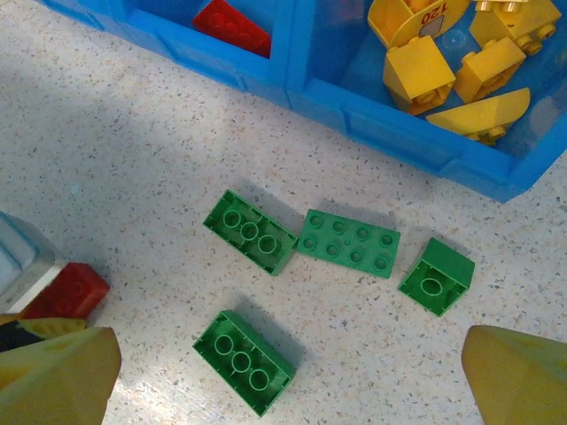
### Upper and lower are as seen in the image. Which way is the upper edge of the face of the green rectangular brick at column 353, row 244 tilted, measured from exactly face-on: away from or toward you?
Away from me

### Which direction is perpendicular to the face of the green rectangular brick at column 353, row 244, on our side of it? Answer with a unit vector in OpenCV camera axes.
[-0.19, -0.23, -0.95]

